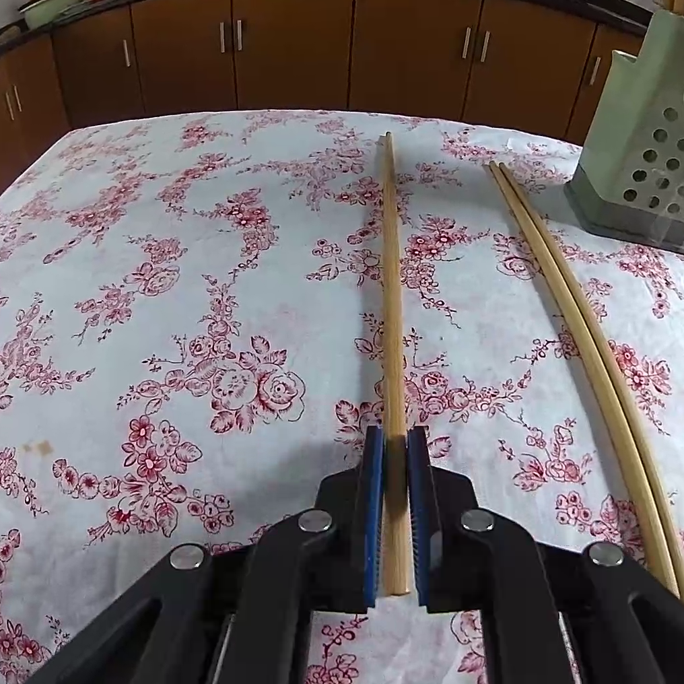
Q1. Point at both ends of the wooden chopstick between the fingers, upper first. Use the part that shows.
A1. column 388, row 132 and column 398, row 594

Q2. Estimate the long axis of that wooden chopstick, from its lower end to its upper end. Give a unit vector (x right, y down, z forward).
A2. [0.06, -0.79, 0.61]

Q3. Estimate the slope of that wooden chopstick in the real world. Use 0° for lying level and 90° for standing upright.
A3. 0°.

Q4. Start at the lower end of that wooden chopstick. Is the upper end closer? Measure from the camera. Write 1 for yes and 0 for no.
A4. 0

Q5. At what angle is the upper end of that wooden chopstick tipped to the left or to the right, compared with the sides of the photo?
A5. To the left by 1°.

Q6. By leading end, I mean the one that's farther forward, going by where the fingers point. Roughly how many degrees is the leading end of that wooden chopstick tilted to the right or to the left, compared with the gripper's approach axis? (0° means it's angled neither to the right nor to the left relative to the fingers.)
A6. To the left by 1°.

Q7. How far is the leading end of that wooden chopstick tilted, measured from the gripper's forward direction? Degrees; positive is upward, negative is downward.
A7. 36

